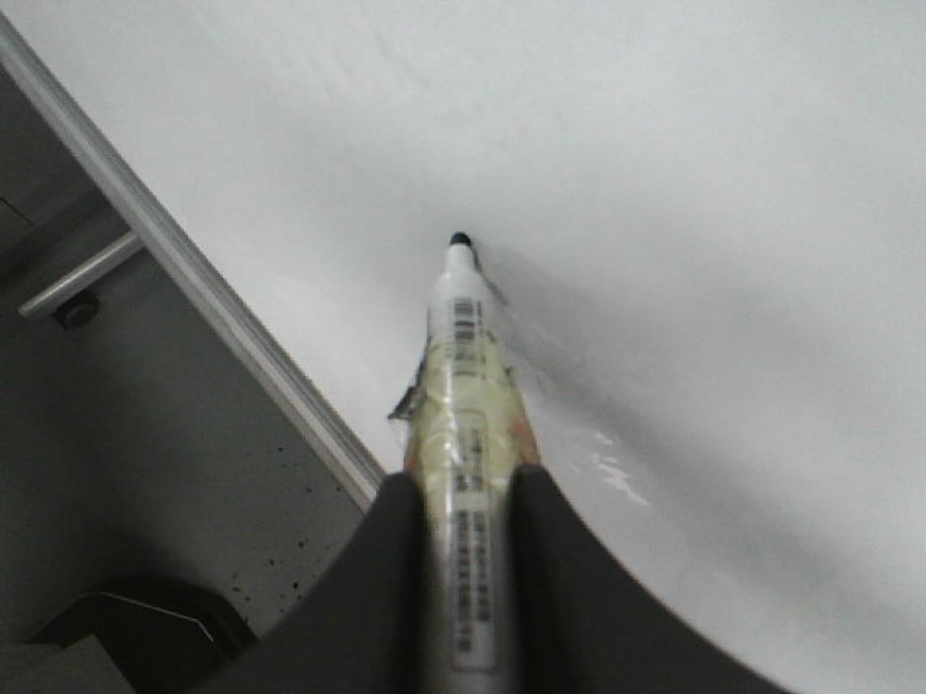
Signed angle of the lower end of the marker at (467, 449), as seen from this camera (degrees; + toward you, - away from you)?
47
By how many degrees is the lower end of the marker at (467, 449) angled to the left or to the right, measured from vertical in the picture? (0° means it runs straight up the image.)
0 degrees
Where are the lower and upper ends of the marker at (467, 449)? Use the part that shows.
(467, 693) and (467, 233)
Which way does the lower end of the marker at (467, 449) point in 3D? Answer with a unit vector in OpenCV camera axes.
(0.00, 0.64, -0.77)
